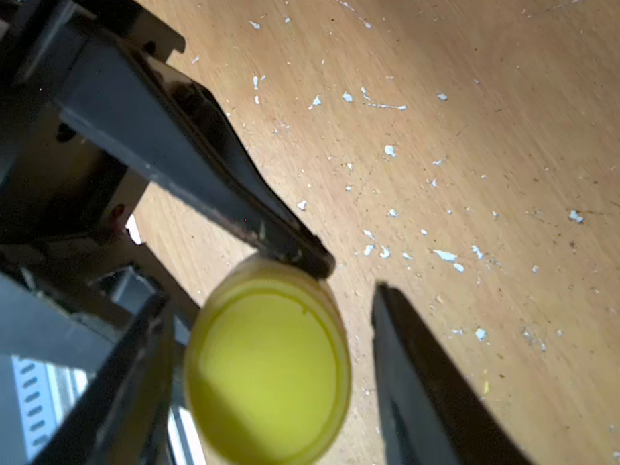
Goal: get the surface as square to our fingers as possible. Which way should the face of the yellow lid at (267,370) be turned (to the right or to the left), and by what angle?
Turn it to the right by 6 degrees.
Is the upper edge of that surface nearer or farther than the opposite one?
Nearer.
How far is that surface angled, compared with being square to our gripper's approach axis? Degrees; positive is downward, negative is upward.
-38
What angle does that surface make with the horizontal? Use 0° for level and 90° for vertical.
20 degrees.
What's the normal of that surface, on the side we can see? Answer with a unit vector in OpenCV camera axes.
(0.01, 0.15, -0.99)
